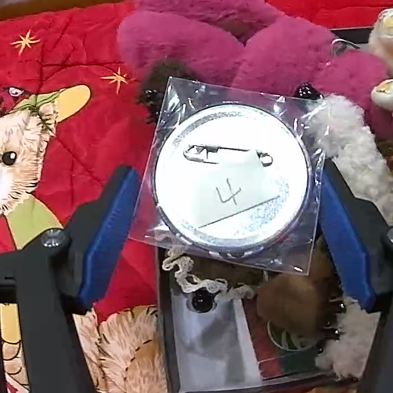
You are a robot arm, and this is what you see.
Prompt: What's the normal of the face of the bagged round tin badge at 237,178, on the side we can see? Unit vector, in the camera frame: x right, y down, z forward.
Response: x=-0.17, y=-0.01, z=-0.98

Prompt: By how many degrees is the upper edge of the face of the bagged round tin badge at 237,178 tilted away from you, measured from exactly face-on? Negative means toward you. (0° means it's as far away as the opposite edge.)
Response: 4

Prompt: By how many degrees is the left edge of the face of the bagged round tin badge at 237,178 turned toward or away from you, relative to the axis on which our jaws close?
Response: 6 degrees away

